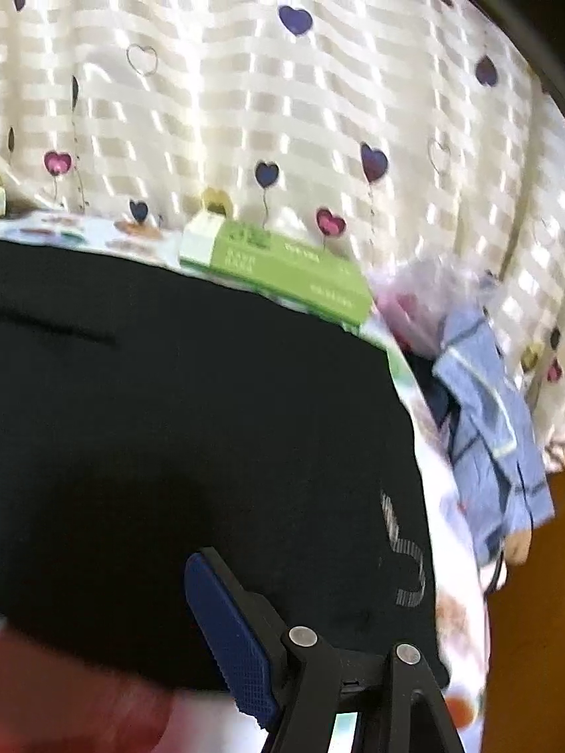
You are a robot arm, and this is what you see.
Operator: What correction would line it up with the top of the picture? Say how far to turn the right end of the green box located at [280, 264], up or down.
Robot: turn it up by 22 degrees
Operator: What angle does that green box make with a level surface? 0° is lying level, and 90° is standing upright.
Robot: 2 degrees
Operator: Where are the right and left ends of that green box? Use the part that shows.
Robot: [372, 307] and [184, 230]
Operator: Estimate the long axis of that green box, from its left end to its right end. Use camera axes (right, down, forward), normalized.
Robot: (0.92, 0.37, 0.16)
